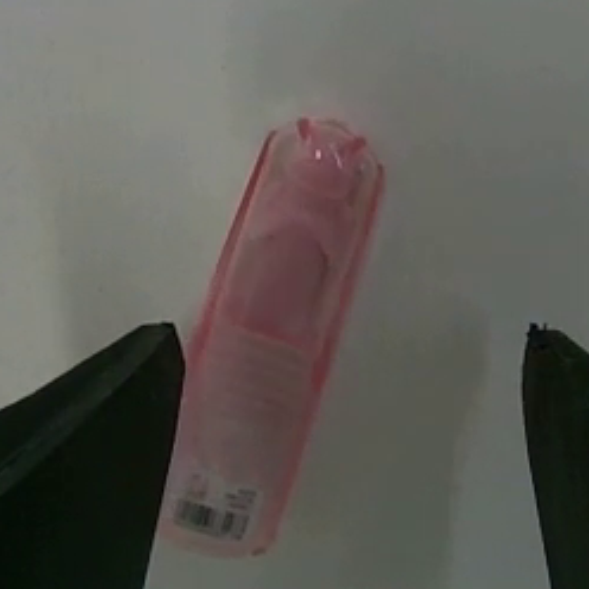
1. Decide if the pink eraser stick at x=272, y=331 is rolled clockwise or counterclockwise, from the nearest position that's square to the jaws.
clockwise
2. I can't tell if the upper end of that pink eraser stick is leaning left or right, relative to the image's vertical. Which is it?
right
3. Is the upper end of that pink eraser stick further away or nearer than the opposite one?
nearer
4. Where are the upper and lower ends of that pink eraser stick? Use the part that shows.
x=339, y=124 and x=202, y=551
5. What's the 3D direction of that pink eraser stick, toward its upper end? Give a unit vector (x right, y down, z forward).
(0.29, -0.90, -0.33)
